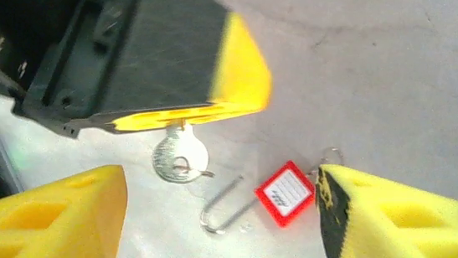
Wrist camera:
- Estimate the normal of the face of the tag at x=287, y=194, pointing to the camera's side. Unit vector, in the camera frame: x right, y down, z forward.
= x=-0.28, y=-0.24, z=-0.93
